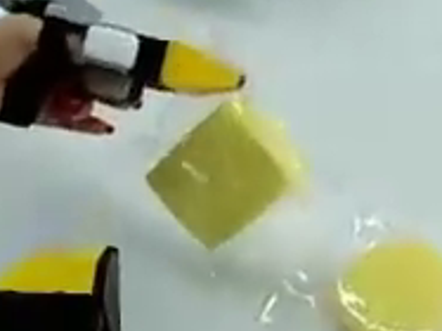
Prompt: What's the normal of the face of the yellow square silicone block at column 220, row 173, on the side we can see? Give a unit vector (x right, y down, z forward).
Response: (-0.36, 0.22, -0.91)

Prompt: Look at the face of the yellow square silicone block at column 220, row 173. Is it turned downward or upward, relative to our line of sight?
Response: Down

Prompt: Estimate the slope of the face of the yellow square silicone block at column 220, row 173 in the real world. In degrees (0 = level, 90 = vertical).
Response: 60 deg

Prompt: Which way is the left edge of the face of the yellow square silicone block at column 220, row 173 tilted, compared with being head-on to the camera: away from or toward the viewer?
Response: Away

